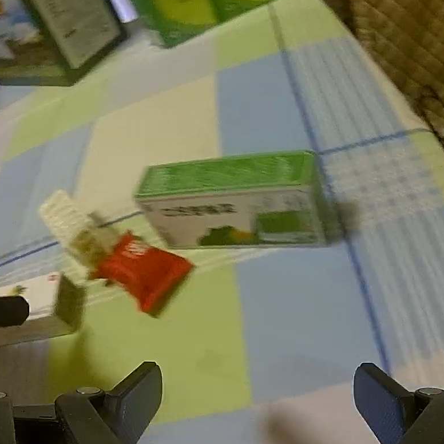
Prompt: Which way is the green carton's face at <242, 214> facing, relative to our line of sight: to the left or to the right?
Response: left

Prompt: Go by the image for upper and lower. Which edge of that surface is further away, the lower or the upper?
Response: lower

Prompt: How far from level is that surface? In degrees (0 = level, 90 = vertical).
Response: 86°

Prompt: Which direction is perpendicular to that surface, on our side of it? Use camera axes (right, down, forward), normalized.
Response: [-0.23, 0.76, -0.61]

